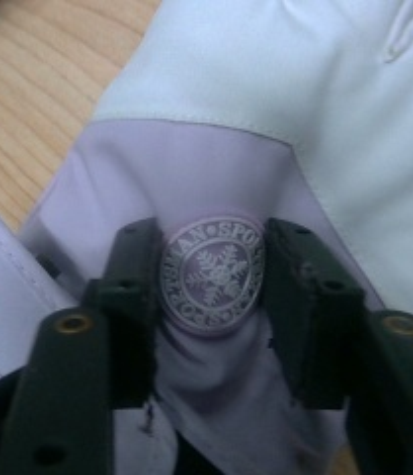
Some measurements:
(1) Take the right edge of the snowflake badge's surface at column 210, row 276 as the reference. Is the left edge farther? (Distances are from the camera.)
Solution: No
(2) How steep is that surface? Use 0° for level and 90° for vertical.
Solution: 19°
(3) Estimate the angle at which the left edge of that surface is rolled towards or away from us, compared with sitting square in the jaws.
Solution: Towards by 5°
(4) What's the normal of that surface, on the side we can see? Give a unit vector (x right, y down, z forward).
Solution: x=0.18, y=-0.03, z=-0.98
